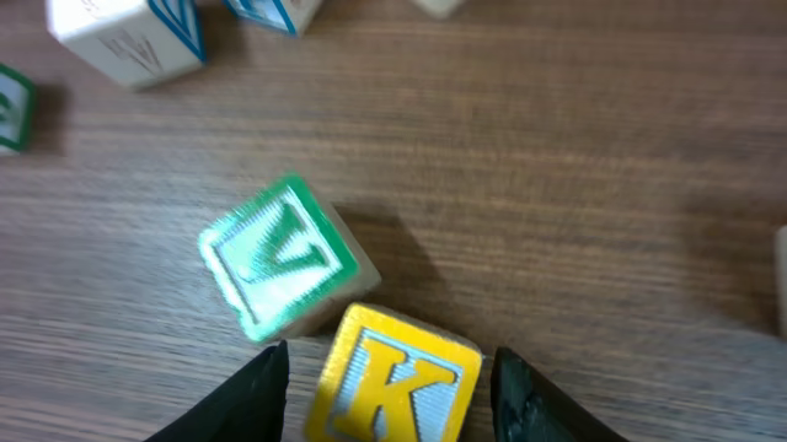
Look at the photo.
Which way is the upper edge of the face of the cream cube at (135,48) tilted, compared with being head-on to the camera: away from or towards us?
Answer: Towards us.
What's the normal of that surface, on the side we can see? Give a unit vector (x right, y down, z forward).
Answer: x=0.26, y=0.93, z=-0.28
